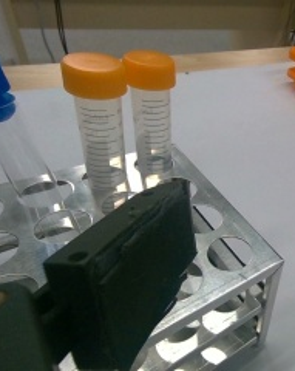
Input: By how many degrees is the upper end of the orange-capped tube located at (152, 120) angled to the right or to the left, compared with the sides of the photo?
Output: Left by 3°
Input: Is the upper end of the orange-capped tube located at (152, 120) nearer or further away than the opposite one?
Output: Nearer
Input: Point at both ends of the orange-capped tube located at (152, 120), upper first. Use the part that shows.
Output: (148, 50) and (155, 186)
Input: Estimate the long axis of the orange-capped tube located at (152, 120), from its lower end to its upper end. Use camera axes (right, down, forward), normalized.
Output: (-0.05, -0.77, -0.64)
